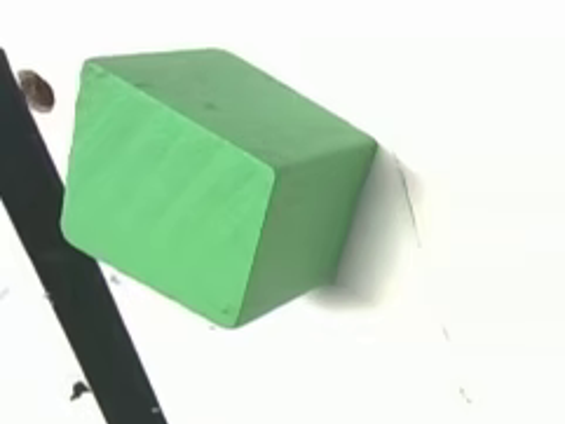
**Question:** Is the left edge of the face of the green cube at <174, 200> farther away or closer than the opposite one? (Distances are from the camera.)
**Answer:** farther away

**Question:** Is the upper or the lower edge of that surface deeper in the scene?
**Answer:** lower

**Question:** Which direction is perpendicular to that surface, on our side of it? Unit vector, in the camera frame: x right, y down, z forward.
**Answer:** (-0.53, 0.23, -0.81)

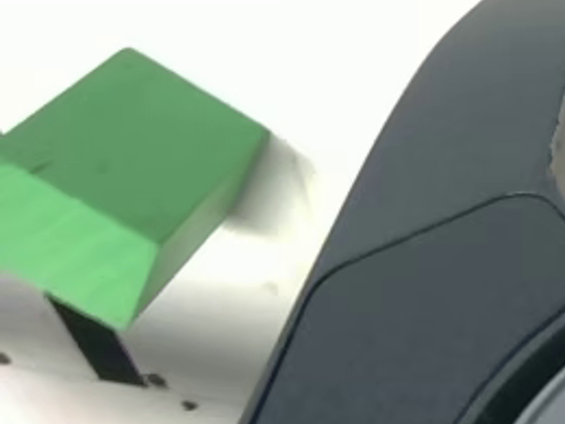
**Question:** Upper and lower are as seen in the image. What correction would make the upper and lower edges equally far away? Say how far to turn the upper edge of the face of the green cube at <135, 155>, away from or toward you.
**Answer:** turn it 35° toward me

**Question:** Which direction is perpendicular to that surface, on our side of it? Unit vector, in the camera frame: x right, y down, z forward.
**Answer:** (0.25, -0.52, -0.82)

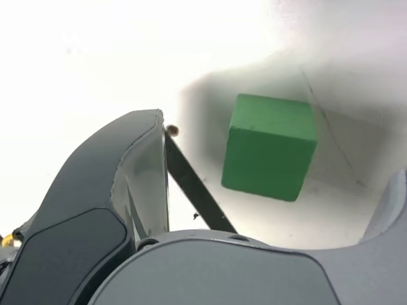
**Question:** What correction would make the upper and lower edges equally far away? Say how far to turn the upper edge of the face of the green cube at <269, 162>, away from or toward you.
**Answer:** turn it 35° away from me

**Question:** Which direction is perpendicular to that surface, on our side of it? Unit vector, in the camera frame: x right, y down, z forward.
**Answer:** (-0.20, 0.55, -0.81)

